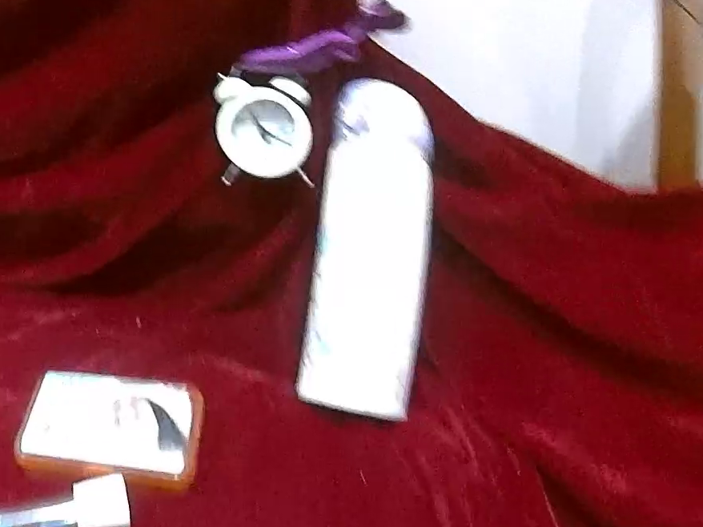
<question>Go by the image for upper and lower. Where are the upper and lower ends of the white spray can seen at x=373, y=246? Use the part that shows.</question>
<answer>x=381, y=80 and x=350, y=412</answer>
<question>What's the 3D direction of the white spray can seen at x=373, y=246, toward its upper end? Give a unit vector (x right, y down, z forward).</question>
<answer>x=0.13, y=-0.98, z=0.17</answer>
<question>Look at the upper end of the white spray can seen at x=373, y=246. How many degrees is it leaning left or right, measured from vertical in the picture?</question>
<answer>5 deg right.</answer>
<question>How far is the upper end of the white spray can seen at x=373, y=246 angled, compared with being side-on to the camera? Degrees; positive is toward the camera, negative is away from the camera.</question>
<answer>-13</answer>
